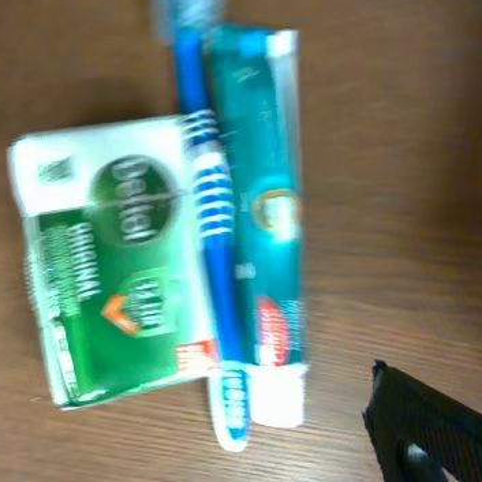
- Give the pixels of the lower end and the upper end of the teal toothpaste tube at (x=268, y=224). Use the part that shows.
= (x=281, y=426) and (x=254, y=19)
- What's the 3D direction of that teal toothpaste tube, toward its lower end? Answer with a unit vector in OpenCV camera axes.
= [0.06, 1.00, -0.03]
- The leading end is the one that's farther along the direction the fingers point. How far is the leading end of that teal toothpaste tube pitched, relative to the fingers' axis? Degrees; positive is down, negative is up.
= -61
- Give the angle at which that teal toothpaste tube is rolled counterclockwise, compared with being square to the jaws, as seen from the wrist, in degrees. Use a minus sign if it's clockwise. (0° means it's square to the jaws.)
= 4
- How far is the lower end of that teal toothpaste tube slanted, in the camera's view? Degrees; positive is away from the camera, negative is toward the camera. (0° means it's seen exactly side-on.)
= -4
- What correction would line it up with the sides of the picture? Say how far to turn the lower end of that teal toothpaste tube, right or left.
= Turn it left by 4°
